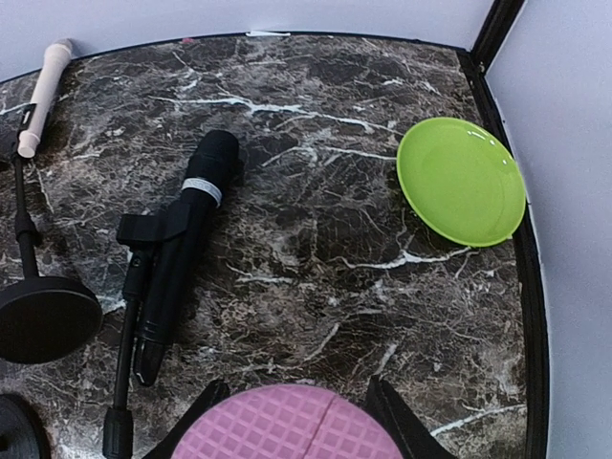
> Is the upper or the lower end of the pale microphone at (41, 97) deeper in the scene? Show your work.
Ends: upper (64, 38); lower (24, 157)
Axis, lower to upper (right, down, forward): (-0.23, -0.91, 0.35)
Result: Upper
